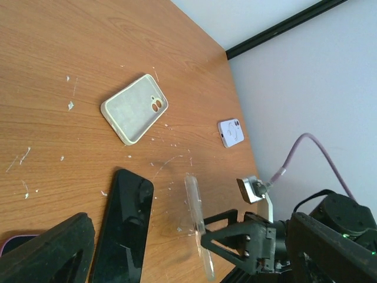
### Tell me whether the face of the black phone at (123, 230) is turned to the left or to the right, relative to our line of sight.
Right.

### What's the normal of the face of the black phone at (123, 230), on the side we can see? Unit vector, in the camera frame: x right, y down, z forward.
(0.79, -0.26, -0.55)

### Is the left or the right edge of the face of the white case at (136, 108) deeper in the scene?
Right.

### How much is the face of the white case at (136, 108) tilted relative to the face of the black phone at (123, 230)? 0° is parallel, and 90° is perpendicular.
4°.

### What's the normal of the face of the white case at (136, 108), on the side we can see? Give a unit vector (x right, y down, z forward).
(0.83, -0.26, -0.50)

